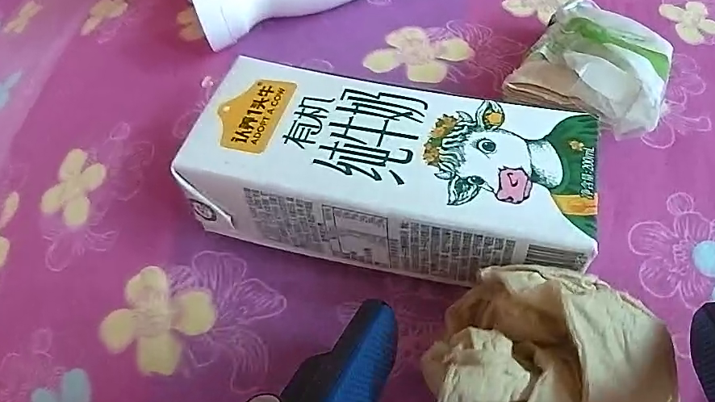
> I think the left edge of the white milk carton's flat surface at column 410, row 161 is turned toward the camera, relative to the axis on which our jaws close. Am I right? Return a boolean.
True
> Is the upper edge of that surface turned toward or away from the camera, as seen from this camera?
Away
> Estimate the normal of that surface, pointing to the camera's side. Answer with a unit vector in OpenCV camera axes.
(-0.13, -0.50, -0.86)
